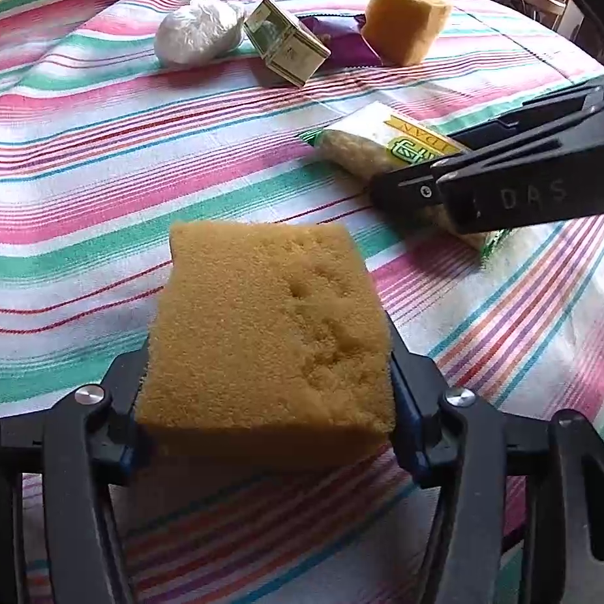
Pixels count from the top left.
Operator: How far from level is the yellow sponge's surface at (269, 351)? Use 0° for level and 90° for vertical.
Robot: 6°
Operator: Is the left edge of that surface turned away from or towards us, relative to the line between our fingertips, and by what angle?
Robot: 6° towards
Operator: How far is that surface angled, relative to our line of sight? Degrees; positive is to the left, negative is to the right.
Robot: -8
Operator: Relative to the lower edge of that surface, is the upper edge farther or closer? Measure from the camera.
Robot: farther
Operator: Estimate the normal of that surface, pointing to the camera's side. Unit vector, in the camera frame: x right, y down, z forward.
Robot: x=0.17, y=-0.60, z=-0.78
